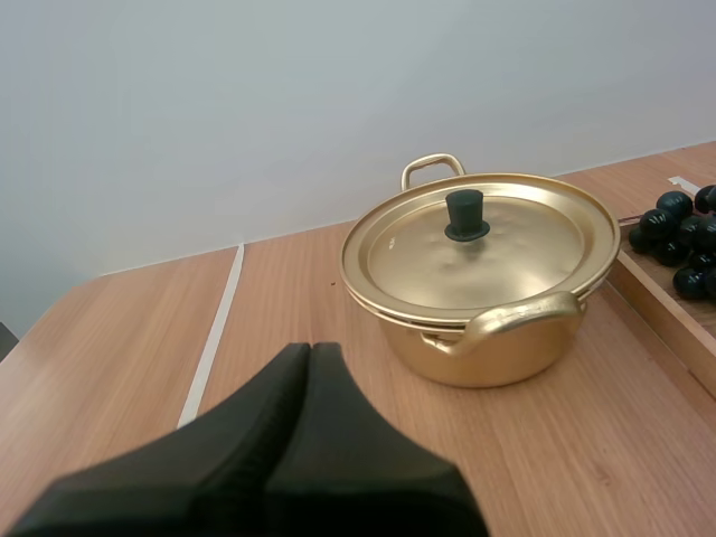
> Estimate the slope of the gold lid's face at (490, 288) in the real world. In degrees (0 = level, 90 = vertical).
1 deg
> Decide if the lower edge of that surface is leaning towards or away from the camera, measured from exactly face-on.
towards
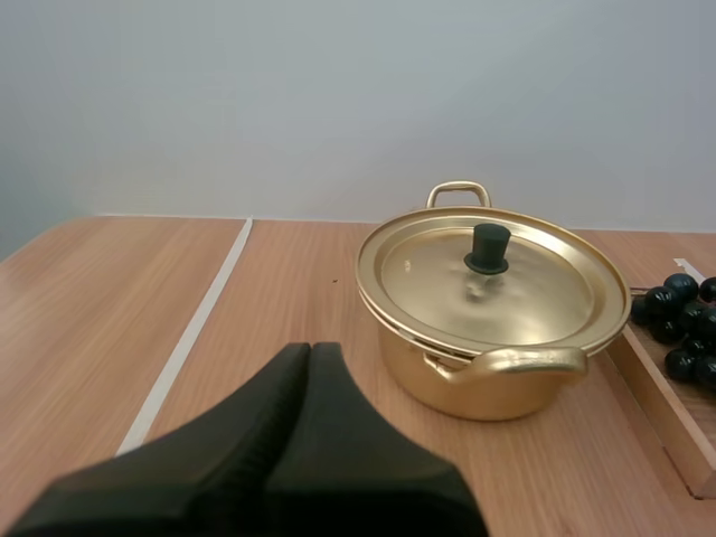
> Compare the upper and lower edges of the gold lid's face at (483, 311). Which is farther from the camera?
upper
